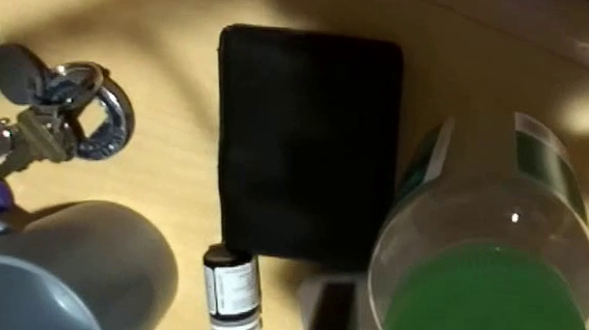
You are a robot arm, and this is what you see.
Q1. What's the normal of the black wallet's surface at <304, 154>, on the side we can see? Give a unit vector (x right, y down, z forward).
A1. (-0.23, 0.29, -0.93)

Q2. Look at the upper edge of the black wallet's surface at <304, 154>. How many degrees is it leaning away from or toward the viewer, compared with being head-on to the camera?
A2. 17° toward the viewer.

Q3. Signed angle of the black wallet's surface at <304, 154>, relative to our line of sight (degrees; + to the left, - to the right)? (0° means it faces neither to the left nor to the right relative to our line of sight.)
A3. 13

